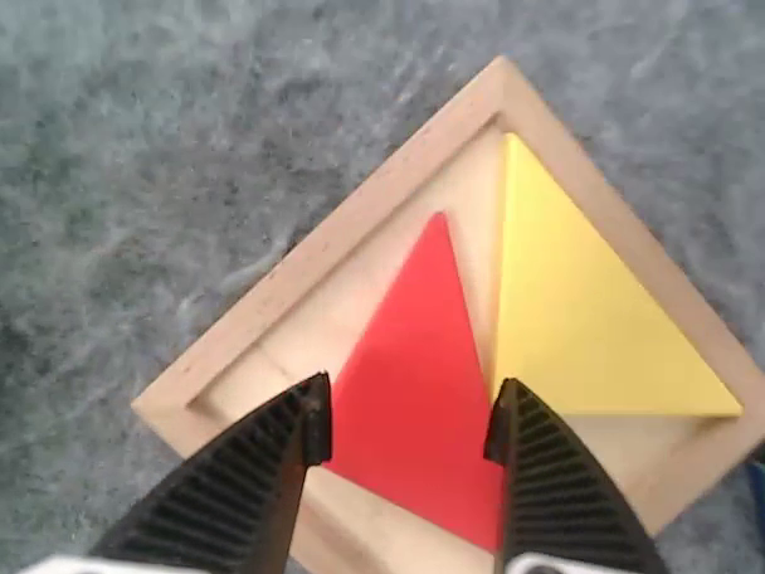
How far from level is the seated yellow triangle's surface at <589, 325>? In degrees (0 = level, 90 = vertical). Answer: 1°
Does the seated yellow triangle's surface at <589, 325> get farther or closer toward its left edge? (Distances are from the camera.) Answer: closer
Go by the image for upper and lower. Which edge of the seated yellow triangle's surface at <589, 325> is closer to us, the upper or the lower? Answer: upper
